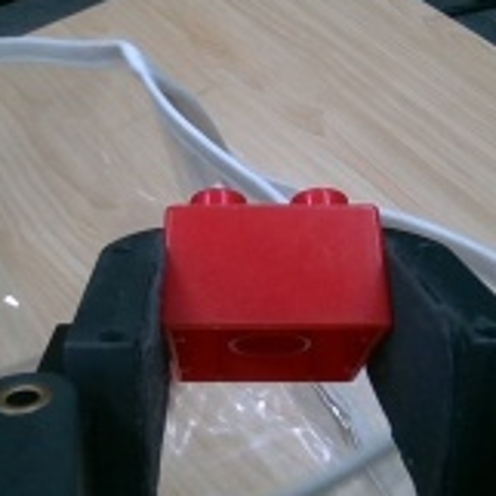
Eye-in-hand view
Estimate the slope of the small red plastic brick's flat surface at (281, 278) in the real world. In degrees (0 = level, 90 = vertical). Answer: 9°.
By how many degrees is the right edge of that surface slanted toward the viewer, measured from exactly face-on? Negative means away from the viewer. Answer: -4
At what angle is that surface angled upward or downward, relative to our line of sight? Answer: 25° upward.
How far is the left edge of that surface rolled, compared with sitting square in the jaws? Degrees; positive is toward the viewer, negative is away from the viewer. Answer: -2
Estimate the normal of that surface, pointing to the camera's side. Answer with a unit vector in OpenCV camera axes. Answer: (0.02, -0.46, -0.89)
